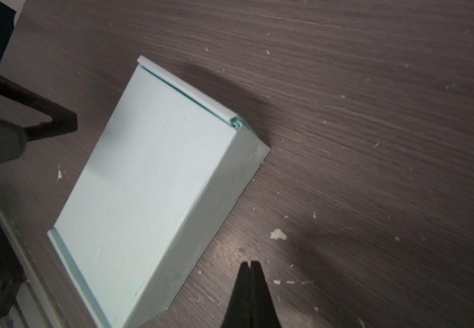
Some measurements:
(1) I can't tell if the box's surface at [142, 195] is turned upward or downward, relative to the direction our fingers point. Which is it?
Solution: up
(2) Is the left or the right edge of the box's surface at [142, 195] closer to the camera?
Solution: right
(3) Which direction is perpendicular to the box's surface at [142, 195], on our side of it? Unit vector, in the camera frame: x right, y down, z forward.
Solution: [-0.42, -0.15, -0.90]
